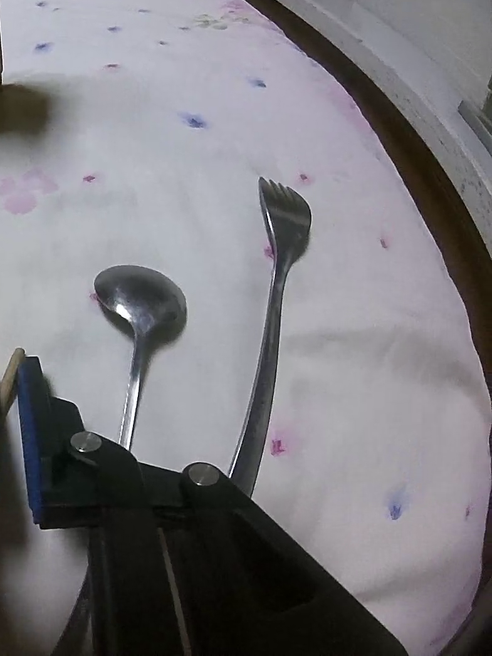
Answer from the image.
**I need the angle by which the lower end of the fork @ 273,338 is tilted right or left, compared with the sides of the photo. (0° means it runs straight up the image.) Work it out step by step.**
Ends: lower 231,492; upper 285,178
Result: left by 10 degrees

